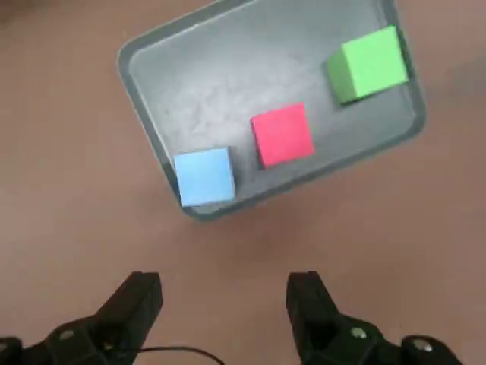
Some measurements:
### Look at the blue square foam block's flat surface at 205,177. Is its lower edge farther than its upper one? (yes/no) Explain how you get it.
Normal (right, down, forward): (-0.03, 0.15, -0.99)
Result: Yes.

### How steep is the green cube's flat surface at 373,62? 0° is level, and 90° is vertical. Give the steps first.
Normal (right, down, forward): (0.01, 0.14, -0.99)
Up: (0.02, 0.15, -0.99)
Result: 0°.

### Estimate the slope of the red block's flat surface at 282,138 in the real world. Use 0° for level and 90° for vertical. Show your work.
Normal (right, down, forward): (0.00, 0.15, -0.99)
Up: (0.02, 0.15, -0.99)
Result: 1°.

